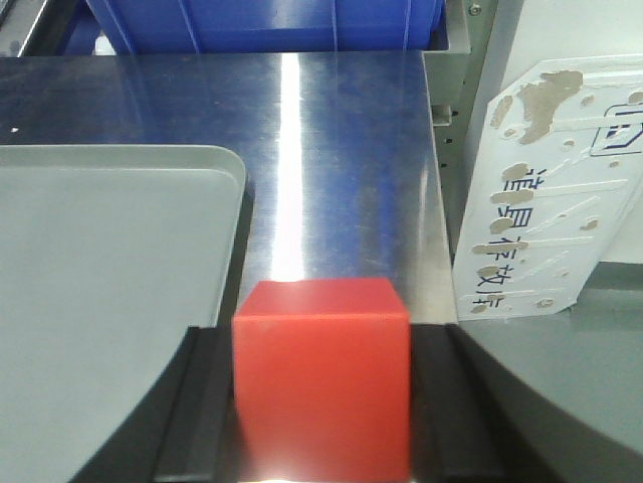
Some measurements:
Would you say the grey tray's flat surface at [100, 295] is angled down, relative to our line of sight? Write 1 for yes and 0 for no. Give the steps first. Normal (right, down, forward): [-0.04, -0.58, -0.81]
Result: 0
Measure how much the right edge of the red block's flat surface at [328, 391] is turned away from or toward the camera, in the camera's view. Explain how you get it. Normal (right, down, forward): [0.05, 0.18, -0.98]
Result: Away by 4 deg.
